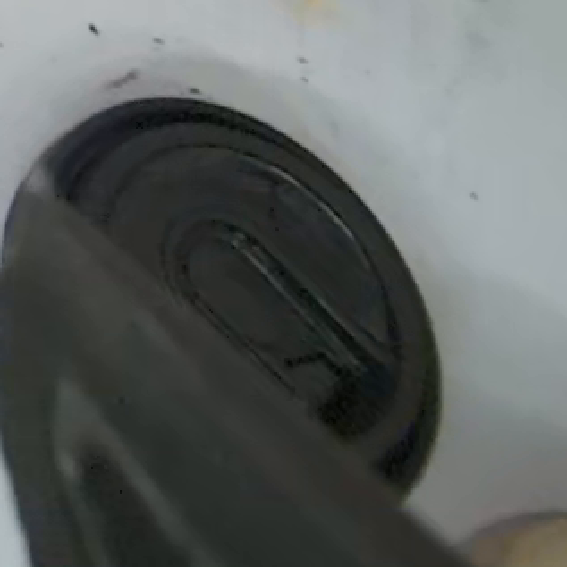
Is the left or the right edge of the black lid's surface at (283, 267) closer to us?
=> The left edge
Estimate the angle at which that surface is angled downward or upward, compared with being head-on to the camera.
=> Upward by 14°
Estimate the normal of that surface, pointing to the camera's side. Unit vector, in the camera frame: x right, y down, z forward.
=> (0.38, -0.21, -0.90)
